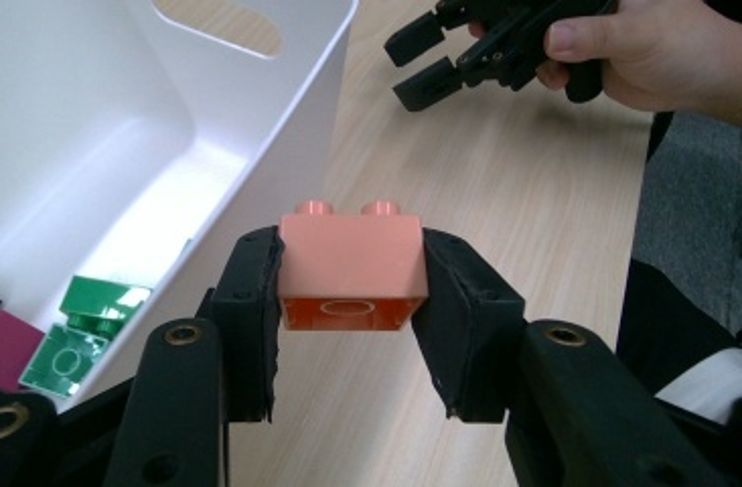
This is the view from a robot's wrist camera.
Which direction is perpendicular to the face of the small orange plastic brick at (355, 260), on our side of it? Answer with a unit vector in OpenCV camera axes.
[0.11, -0.32, -0.94]
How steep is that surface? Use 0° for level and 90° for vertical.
11 degrees
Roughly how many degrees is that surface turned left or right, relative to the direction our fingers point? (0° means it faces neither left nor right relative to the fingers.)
left by 1 degree
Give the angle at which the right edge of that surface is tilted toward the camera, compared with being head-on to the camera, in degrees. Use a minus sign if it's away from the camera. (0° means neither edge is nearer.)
-4
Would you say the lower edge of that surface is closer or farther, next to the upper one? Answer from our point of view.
closer
